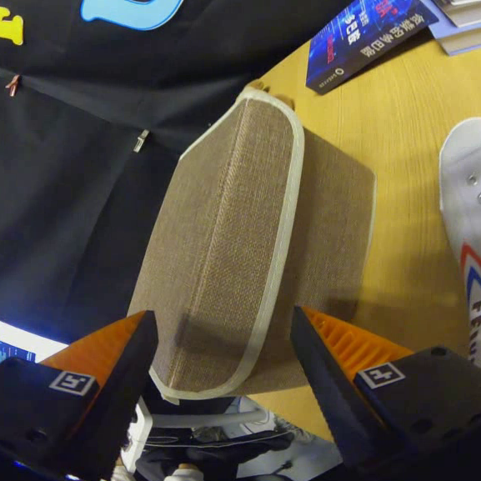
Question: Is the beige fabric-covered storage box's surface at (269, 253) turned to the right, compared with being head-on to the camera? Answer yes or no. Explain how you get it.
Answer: Normal (right, down, forward): (0.52, 0.02, -0.85)
Result: yes

